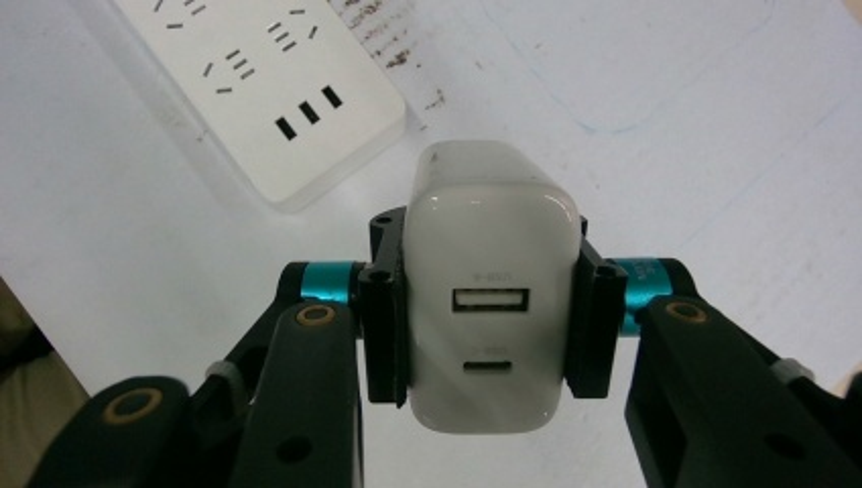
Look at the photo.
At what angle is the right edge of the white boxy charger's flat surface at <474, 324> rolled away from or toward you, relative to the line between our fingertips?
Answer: 1° toward me
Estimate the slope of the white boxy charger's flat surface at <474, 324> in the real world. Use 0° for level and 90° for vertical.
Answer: 25°
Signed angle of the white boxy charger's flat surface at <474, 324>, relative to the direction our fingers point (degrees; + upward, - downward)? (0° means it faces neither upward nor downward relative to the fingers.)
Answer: 0
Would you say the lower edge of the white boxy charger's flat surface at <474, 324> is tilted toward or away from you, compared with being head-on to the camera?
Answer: away from me
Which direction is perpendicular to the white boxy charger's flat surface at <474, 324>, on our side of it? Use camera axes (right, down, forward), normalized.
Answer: x=-0.01, y=0.31, z=-0.95
